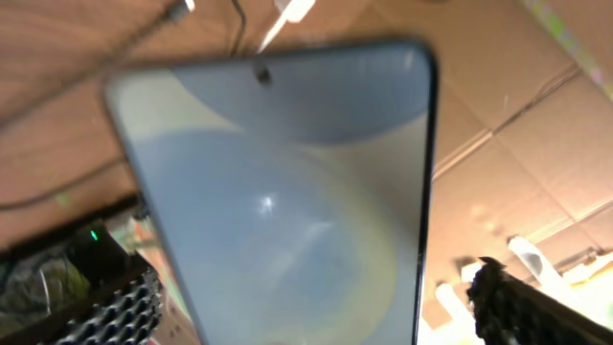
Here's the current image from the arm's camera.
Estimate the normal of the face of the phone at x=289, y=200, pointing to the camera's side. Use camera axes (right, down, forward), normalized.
x=-0.04, y=0.46, z=-0.89
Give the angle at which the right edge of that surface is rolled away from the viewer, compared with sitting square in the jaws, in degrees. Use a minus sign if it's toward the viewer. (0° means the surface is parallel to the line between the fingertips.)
-2
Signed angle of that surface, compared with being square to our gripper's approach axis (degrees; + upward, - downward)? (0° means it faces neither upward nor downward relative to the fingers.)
-1
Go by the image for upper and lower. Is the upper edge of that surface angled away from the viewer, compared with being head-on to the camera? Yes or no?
No
